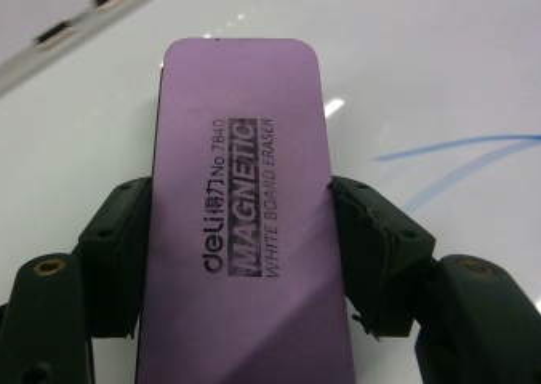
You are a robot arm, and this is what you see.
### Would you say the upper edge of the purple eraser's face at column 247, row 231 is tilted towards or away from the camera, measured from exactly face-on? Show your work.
Normal (right, down, forward): (0.17, -0.33, -0.93)
Result: Away from the camera

